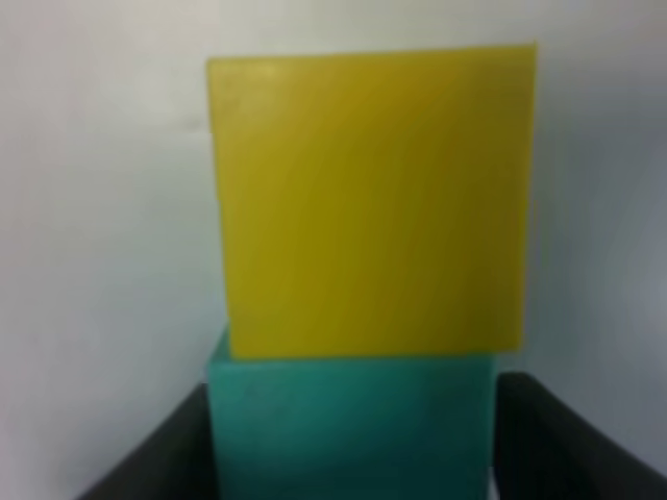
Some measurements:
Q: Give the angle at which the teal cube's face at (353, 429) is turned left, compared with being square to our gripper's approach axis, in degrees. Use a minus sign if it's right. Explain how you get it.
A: Normal (right, down, forward): x=-0.01, y=0.33, z=-0.95
Fingers: x=-0.03, y=-0.38, z=0.92
Result: 2
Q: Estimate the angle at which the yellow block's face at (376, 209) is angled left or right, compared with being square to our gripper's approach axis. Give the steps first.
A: Normal (right, down, forward): x=0.00, y=0.30, z=-0.95
Fingers: x=-0.03, y=-0.38, z=0.92
Result: 2 deg left
